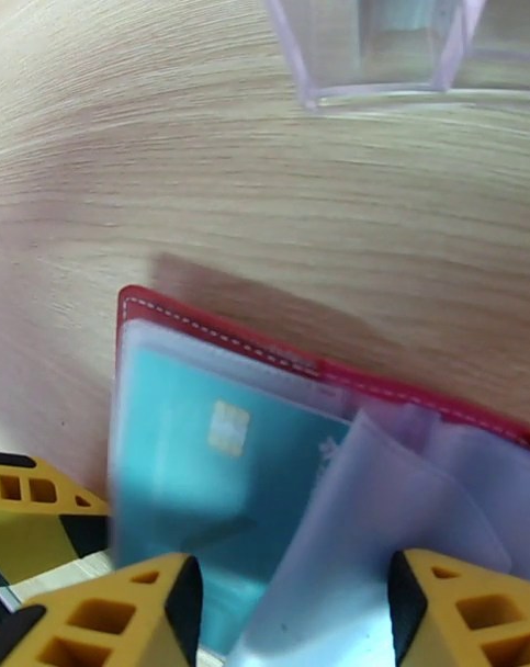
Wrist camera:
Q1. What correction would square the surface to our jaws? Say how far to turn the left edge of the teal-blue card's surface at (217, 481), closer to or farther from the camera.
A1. Turn it 23 degrees closer to the camera

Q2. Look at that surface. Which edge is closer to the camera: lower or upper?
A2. Upper

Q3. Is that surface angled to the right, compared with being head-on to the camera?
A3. No

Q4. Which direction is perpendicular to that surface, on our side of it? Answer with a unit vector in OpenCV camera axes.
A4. [-0.43, 0.09, -0.90]

